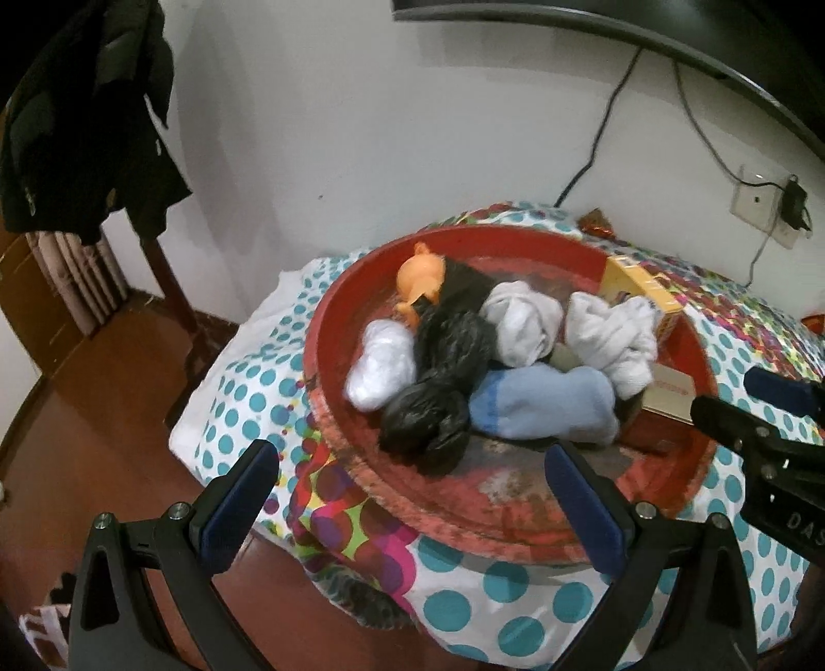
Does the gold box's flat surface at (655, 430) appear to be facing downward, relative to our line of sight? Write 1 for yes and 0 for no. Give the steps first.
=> Normal (right, down, forward): [-0.46, 0.63, -0.63]
Result: 1
